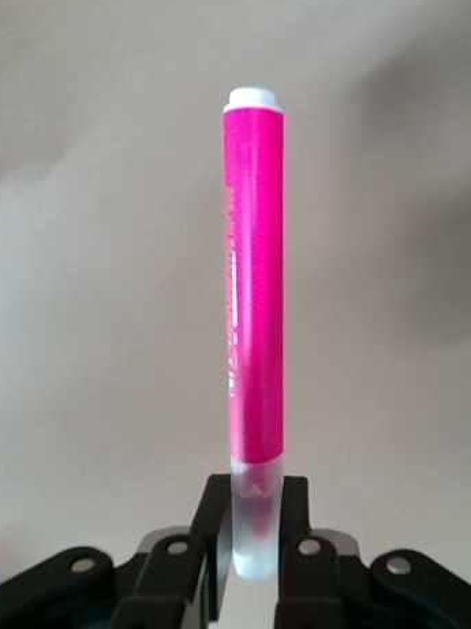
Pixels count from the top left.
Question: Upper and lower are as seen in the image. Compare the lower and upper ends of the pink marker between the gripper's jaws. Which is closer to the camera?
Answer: Upper

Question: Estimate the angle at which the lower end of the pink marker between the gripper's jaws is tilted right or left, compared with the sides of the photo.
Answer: 1° right

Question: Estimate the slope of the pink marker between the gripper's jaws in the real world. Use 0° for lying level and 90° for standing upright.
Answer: 17°

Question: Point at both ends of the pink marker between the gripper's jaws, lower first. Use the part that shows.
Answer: (258,579) and (253,88)

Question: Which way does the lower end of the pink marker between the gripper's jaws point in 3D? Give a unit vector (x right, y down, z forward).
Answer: [0.02, 0.95, 0.31]

